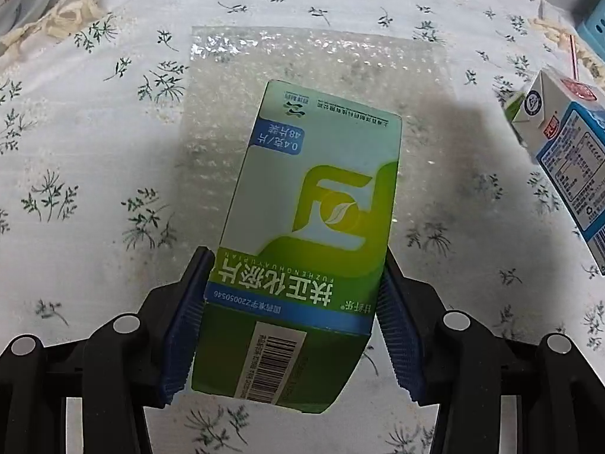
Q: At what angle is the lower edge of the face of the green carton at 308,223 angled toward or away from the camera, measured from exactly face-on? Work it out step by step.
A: Normal (right, down, forward): (0.15, -0.20, -0.97)
Result: toward the camera by 12°
